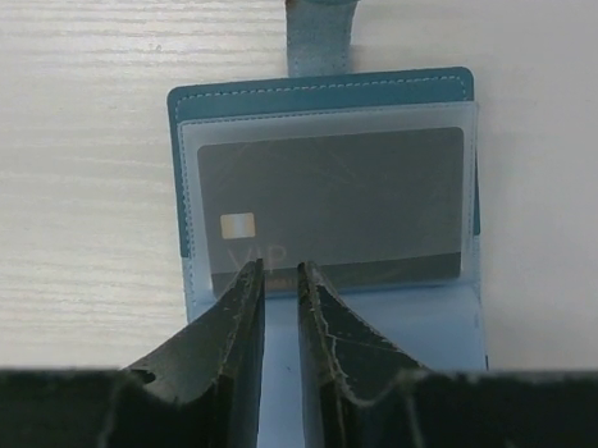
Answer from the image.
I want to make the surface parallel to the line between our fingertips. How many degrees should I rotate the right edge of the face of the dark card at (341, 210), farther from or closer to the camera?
turn it 2 deg closer to the camera
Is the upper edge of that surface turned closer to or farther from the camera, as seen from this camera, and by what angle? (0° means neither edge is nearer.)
12 deg closer
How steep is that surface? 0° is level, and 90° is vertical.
10 deg
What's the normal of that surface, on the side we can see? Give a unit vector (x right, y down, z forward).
[0.06, 0.24, -0.97]
